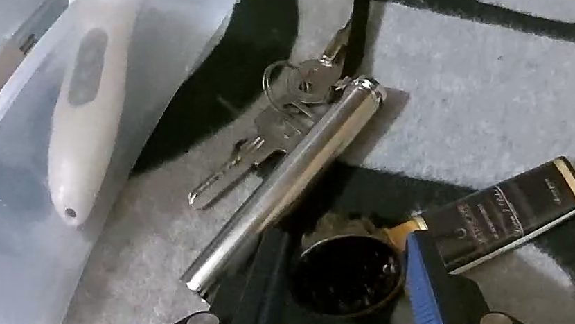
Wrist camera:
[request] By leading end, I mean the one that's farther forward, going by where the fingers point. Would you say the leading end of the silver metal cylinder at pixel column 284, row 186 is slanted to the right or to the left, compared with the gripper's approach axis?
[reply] To the right.
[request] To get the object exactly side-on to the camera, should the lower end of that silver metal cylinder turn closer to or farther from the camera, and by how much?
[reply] Turn it farther from the camera by 22 degrees.
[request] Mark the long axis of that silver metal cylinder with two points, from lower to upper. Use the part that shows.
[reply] column 191, row 289 and column 379, row 83
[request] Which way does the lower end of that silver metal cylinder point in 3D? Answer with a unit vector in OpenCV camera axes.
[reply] (-0.63, 0.67, -0.39)
